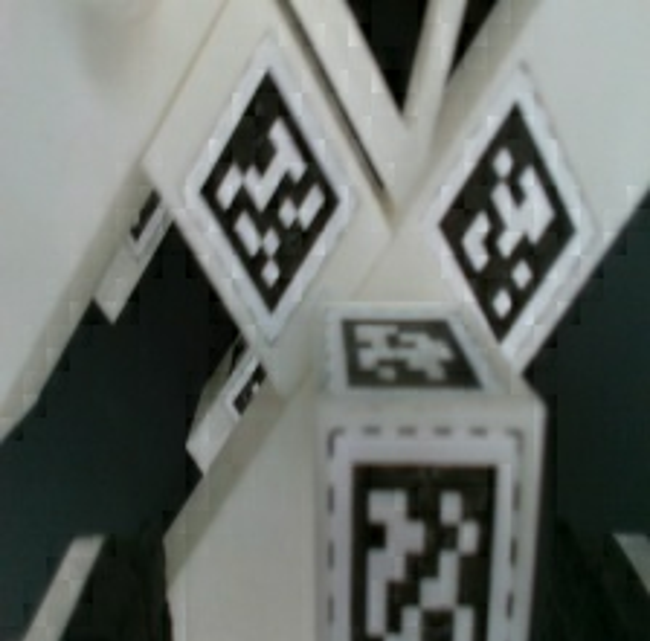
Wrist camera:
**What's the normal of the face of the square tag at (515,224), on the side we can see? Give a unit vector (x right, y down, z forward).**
x=-0.02, y=0.26, z=-0.96

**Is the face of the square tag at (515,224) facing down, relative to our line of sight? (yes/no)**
Yes.

